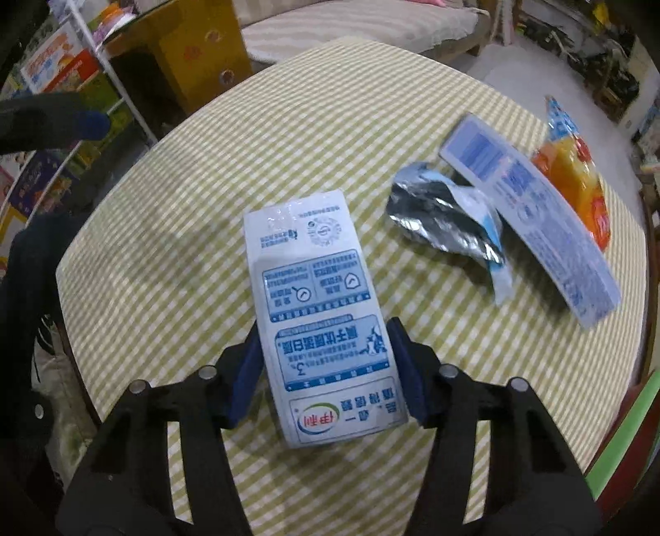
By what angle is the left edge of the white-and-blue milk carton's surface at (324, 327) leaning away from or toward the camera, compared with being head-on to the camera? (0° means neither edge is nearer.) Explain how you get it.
Normal (right, down, forward): (-0.04, -0.34, -0.94)
Result: away from the camera by 3°

